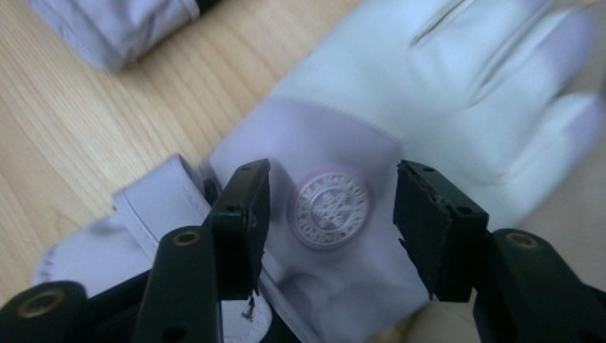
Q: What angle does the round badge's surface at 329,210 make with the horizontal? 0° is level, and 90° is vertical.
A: 24 deg.
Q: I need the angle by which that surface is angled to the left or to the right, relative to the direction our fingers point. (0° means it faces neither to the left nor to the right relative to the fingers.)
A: 6 deg right.
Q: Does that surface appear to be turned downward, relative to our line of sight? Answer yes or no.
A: Yes.
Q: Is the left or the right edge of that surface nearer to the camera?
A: Left.
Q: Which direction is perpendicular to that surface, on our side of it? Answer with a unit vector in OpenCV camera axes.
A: (0.12, 0.23, -0.97)
